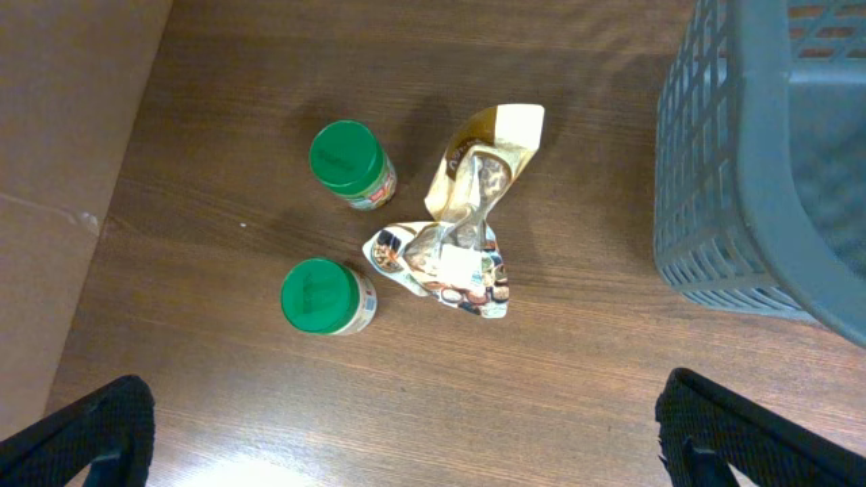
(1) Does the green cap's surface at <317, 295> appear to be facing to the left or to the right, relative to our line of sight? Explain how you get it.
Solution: Normal (right, down, forward): x=-0.15, y=-0.18, z=-0.97
Result: left
